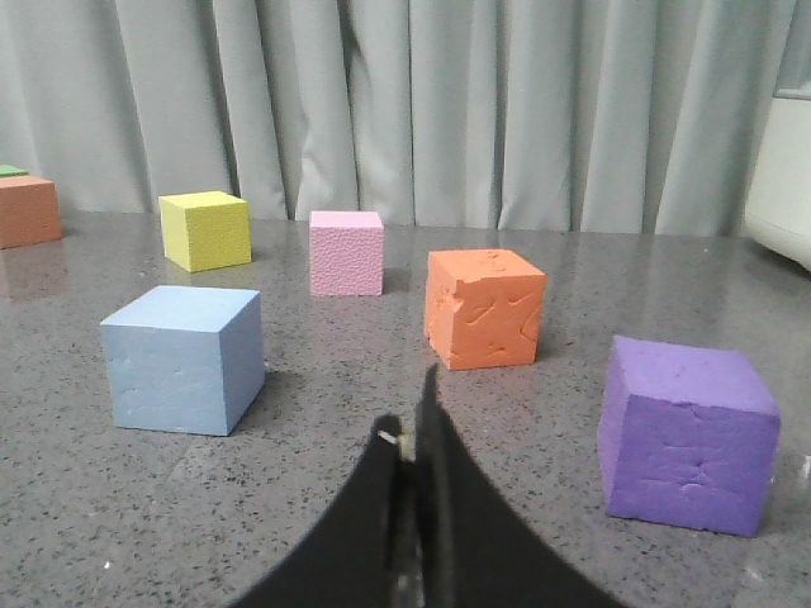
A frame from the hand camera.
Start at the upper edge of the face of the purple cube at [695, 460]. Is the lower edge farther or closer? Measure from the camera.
Farther.
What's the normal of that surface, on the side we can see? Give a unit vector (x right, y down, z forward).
(-0.21, 0.33, -0.92)
